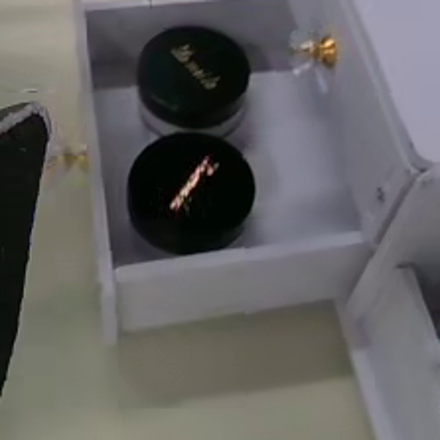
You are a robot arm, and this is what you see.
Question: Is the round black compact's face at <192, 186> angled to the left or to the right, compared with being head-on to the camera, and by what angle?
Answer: 3 degrees right

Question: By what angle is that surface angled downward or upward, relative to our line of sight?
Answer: 29 degrees up

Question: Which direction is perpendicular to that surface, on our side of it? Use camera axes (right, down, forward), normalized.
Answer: [0.08, -0.45, -0.89]

